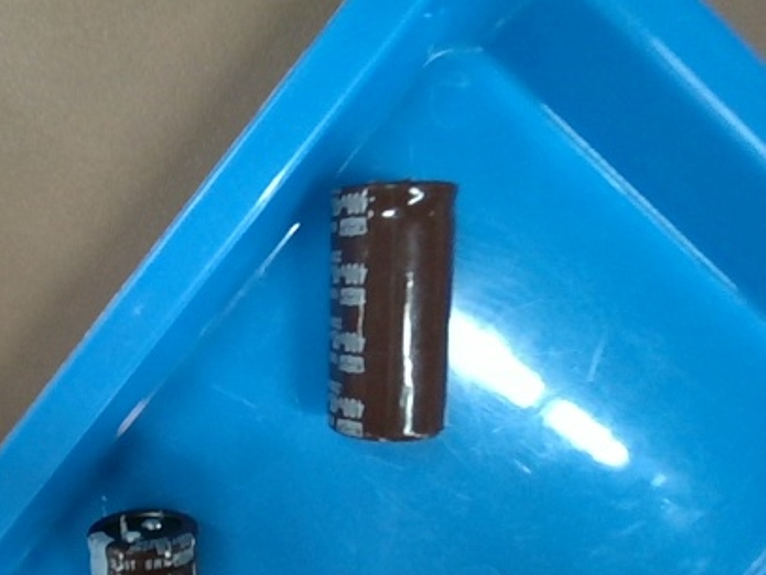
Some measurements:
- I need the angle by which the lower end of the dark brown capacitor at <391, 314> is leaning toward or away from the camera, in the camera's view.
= 6 deg away from the camera.
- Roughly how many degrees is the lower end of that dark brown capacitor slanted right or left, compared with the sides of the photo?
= 1 deg left.
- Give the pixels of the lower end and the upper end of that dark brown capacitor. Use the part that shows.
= <388, 440> and <393, 182>
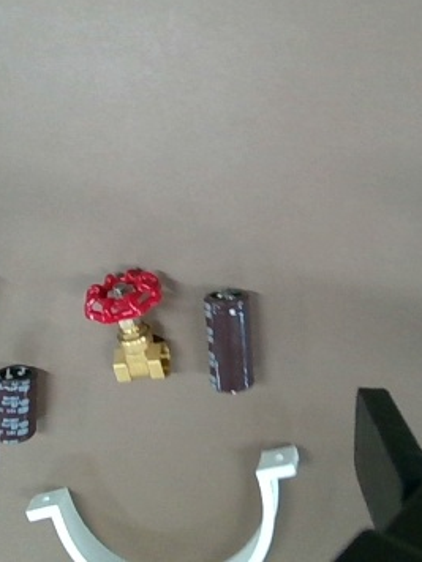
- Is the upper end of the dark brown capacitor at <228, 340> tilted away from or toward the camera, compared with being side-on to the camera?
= Toward the camera.
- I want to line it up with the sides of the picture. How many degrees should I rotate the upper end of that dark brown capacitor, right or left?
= Turn it 5 deg right.
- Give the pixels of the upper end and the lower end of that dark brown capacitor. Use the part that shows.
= <224, 289> and <233, 392>
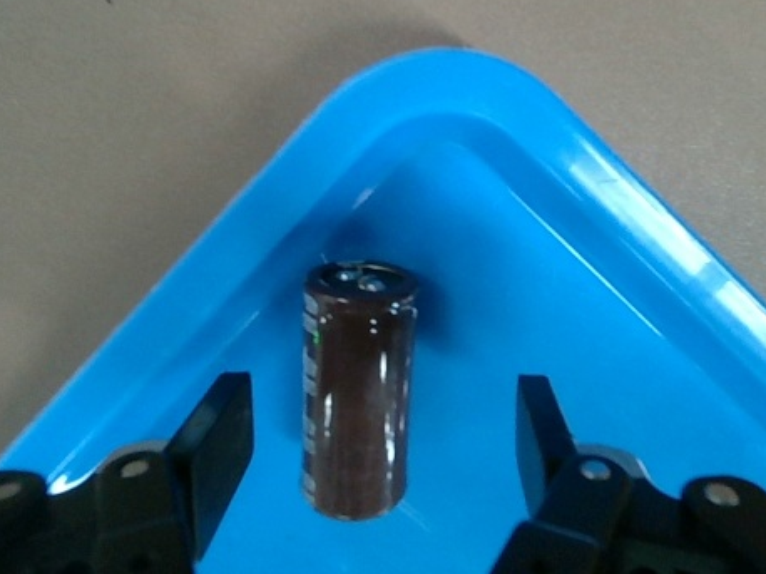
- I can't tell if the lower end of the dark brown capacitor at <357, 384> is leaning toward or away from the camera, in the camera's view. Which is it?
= Away from the camera.
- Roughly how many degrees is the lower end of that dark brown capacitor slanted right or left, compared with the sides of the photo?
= 2 deg left.
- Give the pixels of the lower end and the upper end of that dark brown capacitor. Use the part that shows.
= <353, 521> and <361, 261>
